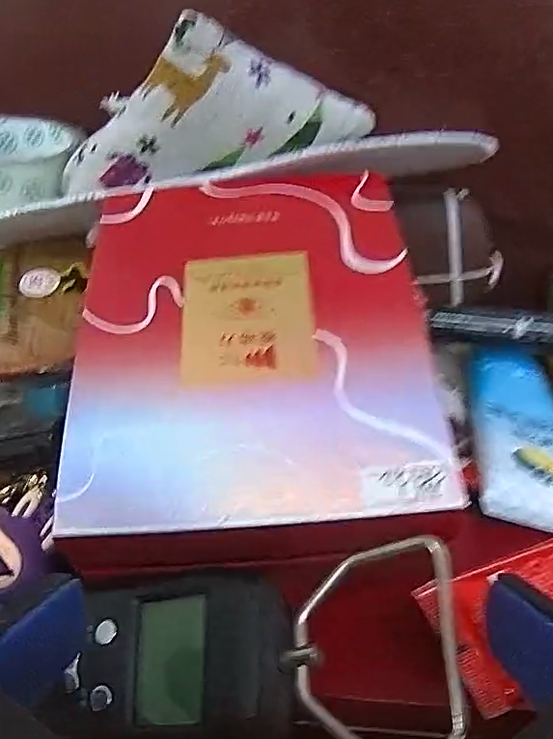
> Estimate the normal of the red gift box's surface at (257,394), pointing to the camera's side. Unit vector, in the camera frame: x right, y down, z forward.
(-0.06, -0.66, -0.75)
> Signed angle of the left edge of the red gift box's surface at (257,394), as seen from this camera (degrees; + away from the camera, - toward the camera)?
6
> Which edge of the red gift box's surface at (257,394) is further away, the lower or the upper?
Upper
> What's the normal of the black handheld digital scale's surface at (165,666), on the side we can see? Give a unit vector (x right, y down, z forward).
(-0.38, -0.55, -0.75)
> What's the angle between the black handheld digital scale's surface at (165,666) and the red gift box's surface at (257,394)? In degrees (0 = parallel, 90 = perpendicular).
19 degrees
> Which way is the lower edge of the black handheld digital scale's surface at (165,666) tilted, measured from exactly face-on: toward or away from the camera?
Toward
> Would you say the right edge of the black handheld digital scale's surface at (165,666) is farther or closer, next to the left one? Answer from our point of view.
Closer
